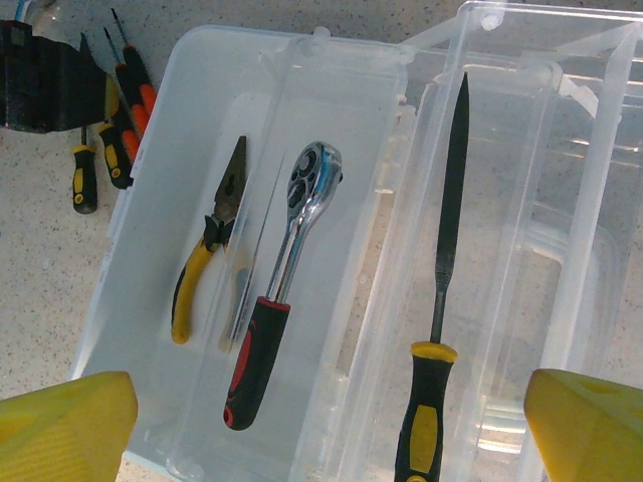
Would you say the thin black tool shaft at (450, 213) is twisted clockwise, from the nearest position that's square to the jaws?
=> Yes.
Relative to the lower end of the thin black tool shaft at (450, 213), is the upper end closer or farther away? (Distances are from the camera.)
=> Farther away.
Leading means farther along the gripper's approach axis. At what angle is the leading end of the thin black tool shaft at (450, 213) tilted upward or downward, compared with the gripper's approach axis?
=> Up by 53 degrees.
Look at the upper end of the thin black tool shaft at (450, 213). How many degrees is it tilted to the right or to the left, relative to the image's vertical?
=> Right by 7 degrees.
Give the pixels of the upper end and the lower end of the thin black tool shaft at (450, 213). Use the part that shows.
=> (466, 73) and (435, 343)
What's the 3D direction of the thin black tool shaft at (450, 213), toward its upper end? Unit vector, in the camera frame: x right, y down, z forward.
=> (0.17, -0.97, 0.18)
